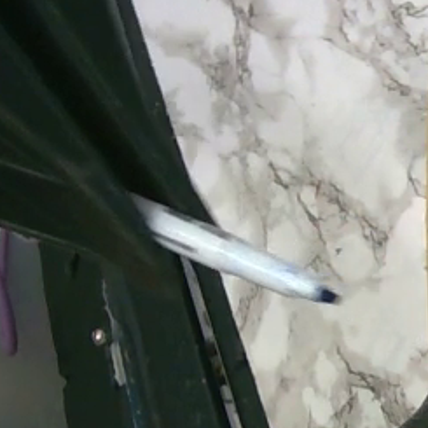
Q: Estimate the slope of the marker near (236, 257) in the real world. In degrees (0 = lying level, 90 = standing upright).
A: 13°.
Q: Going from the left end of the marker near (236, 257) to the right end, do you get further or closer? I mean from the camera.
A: Closer.
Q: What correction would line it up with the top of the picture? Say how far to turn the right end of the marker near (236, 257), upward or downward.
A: Turn it upward by 23°.
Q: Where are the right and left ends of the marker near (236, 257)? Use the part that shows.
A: (337, 301) and (125, 209)
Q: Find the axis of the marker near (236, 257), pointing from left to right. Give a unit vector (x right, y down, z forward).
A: x=0.68, y=0.29, z=-0.67
